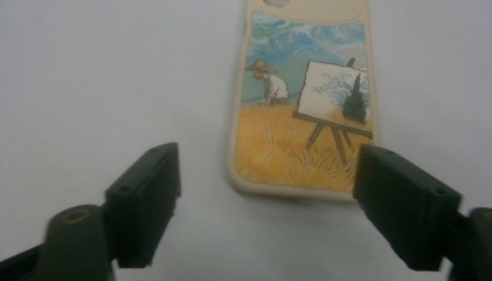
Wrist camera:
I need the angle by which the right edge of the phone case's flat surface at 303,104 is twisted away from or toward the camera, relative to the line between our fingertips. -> 0°.
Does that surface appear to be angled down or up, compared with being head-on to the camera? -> Up.
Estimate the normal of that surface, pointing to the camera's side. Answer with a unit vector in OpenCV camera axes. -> (0.01, -0.37, -0.93)
